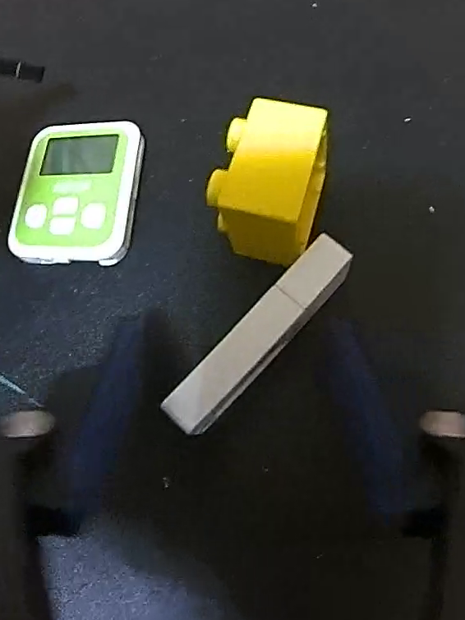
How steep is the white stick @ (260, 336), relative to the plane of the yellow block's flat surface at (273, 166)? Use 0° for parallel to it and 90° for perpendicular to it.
0 degrees

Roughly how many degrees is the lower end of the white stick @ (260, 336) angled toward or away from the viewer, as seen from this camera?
4 degrees toward the viewer

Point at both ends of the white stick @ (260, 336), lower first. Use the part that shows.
(175, 425) and (341, 245)

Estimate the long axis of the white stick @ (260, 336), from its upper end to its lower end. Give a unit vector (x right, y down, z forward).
[-0.68, 0.73, -0.07]

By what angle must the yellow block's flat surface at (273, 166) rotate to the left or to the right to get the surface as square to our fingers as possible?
Turn it 11 degrees to the right

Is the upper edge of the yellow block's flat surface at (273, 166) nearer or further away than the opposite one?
Further away

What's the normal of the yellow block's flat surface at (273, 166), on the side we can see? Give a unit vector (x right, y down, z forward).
[-0.15, -0.23, -0.96]

